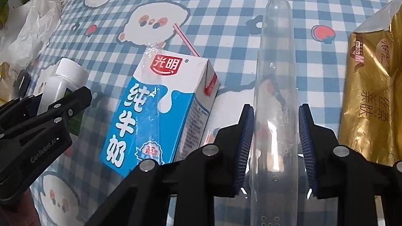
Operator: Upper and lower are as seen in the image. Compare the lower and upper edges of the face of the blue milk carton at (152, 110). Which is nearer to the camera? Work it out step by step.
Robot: Normal (right, down, forward): (-0.30, -0.35, -0.89)
Result: The lower edge
